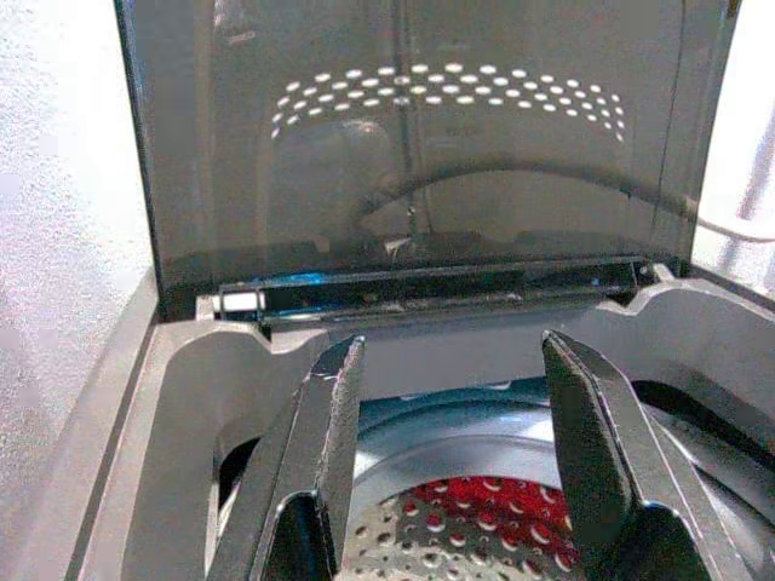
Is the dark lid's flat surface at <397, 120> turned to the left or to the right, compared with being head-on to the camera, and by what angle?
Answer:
16° right
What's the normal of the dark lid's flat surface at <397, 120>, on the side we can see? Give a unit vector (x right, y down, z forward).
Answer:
(0.26, 0.40, -0.88)
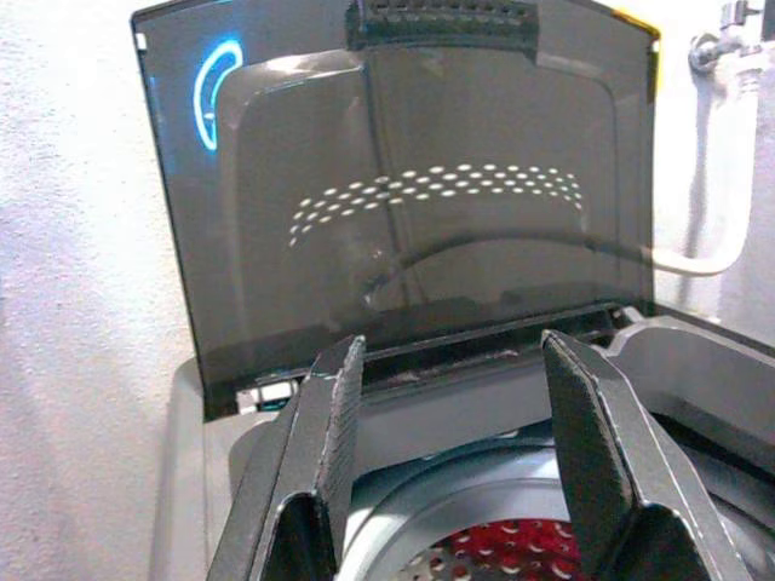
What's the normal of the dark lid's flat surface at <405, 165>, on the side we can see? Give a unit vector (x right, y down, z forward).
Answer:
(0.35, 0.25, -0.90)
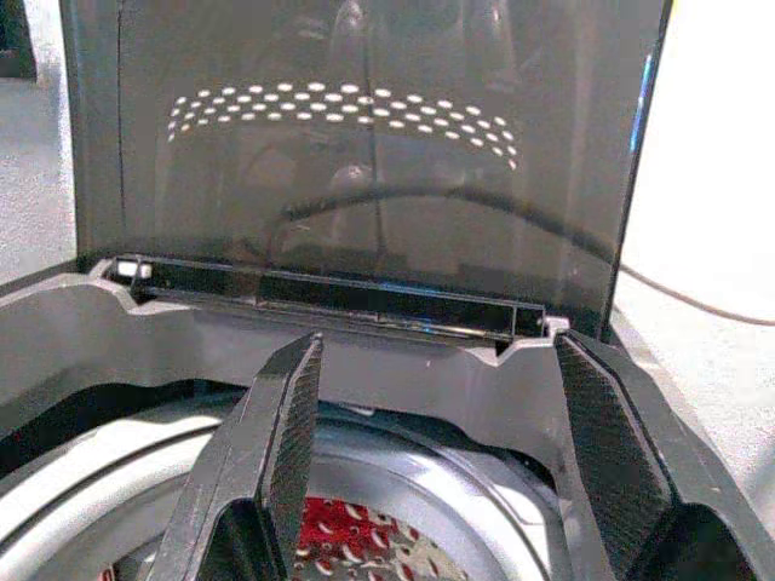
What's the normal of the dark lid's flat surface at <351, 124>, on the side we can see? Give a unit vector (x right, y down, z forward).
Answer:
(-0.18, 0.32, -0.93)
